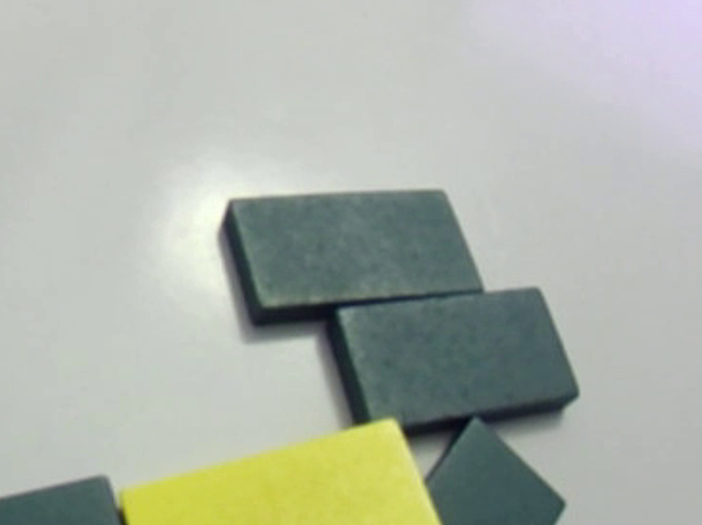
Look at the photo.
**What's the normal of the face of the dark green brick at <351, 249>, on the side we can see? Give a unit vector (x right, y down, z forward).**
(0.33, -0.52, -0.79)

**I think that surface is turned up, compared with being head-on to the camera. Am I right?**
yes

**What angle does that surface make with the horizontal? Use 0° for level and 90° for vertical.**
0 degrees

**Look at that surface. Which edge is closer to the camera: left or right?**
left

